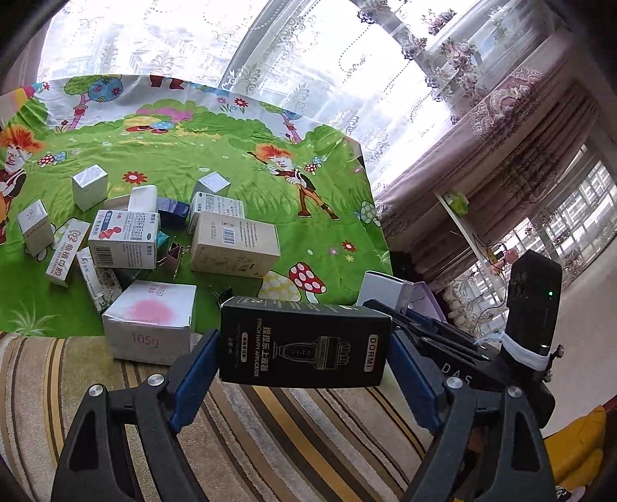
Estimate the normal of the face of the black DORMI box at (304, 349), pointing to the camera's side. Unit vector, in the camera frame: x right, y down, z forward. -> (0.09, -0.11, -0.99)
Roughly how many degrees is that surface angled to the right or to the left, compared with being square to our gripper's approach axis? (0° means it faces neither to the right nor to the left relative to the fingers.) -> 4° to the right
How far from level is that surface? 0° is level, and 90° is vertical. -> 43°
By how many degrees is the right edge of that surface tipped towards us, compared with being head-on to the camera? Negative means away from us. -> -5
